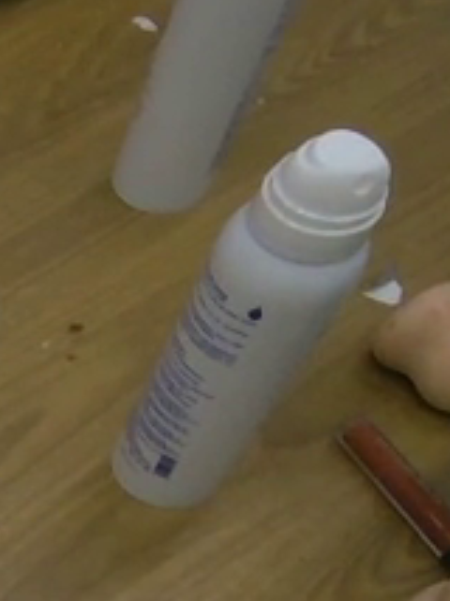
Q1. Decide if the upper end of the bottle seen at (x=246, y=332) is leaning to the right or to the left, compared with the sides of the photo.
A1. To the right

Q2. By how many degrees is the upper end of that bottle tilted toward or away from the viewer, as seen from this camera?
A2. 41° toward the viewer

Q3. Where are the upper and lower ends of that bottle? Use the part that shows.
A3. (x=359, y=133) and (x=151, y=503)

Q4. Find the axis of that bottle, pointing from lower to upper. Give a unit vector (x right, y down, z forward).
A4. x=0.30, y=-0.71, z=-0.64

